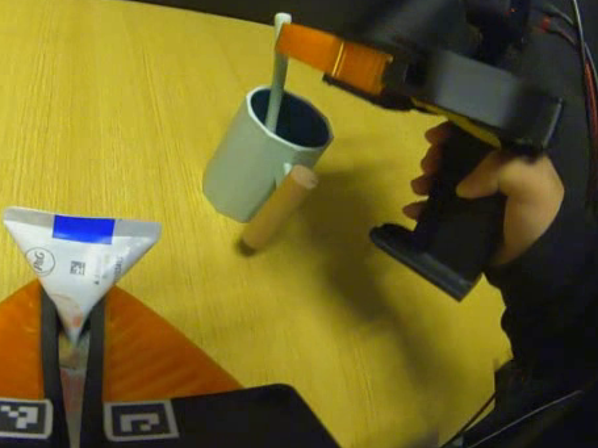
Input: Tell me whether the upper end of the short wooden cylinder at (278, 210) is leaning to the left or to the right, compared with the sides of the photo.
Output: to the right
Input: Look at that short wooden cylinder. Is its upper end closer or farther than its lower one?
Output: closer
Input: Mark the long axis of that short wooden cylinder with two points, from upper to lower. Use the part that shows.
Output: (310, 168) and (243, 251)
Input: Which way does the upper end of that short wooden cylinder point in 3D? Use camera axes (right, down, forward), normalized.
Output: x=0.46, y=-0.57, z=-0.68
